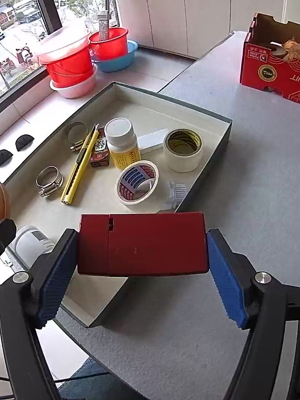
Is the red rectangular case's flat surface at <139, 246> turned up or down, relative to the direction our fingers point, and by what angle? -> Up by 44 degrees
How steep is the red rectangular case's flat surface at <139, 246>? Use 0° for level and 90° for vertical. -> 9 degrees
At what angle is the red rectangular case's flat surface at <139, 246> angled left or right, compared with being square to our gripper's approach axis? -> Left by 1 degree
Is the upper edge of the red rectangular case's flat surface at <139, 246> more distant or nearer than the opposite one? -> More distant
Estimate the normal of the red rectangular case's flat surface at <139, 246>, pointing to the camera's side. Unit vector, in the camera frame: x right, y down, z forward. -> (0.02, -0.38, -0.93)
